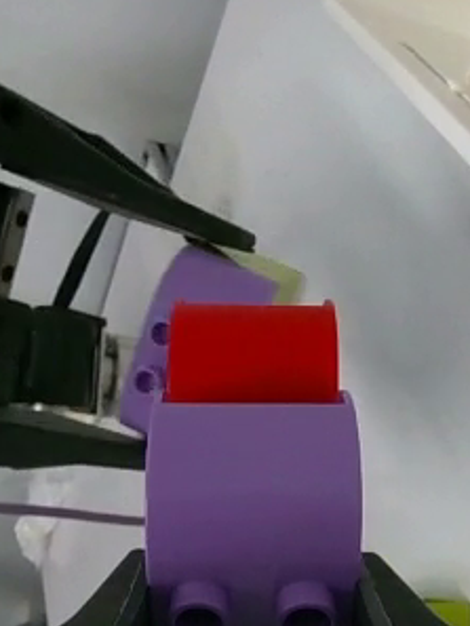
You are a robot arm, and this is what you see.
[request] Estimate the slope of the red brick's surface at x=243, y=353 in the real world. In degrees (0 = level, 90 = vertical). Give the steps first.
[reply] Normal (right, down, forward): x=0.00, y=-0.65, z=-0.76
Up: x=-0.91, y=-0.15, z=-0.39
Result: 67°.
